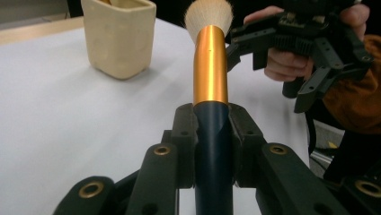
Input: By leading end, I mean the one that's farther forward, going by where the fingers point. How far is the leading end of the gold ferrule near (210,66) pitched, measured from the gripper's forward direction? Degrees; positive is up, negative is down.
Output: 50
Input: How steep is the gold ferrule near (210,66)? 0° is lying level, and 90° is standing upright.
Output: 28°
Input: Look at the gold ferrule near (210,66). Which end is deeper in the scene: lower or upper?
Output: Upper
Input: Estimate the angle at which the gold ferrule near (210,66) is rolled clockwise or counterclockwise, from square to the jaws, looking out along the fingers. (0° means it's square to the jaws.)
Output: Clockwise by 3°
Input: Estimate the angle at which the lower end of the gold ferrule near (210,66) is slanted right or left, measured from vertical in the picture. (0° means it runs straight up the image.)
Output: 0°
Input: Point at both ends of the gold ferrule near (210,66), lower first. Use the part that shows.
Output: (210,104) and (211,25)
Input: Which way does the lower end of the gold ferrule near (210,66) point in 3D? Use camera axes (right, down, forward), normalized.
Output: [-0.05, 0.93, -0.38]
